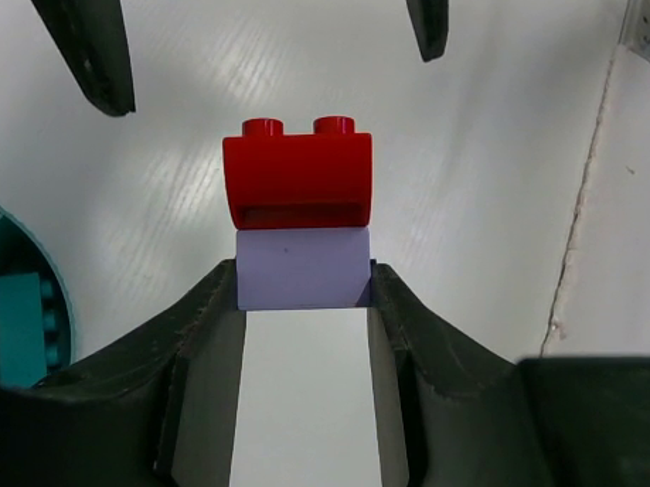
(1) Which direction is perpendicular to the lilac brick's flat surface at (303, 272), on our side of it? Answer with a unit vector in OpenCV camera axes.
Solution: (0.00, 0.13, -0.99)
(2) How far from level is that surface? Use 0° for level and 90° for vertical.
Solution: 26 deg.
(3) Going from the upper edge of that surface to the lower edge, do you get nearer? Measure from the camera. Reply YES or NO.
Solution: NO
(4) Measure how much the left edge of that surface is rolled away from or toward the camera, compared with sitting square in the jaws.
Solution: Toward the camera by 1 deg.
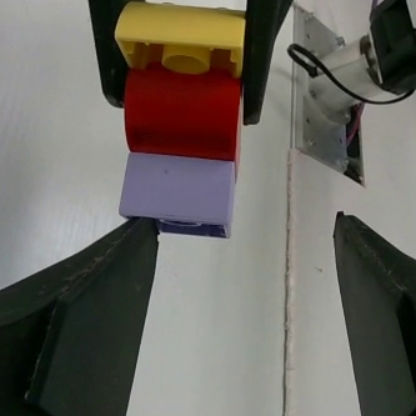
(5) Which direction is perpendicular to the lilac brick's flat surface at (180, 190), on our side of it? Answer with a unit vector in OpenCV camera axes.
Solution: (-0.10, -0.16, -0.98)
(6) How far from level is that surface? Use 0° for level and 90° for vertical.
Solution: 45 deg.
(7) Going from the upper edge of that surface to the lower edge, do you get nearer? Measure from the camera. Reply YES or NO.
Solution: YES
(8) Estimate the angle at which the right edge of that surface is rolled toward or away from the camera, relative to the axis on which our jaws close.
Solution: Away from the camera by 1 deg.
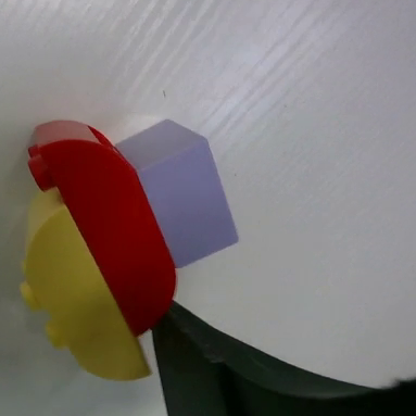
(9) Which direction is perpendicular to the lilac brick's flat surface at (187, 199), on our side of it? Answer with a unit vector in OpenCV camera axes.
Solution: (0.38, 0.32, -0.87)
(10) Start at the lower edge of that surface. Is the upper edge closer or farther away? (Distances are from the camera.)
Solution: Closer.
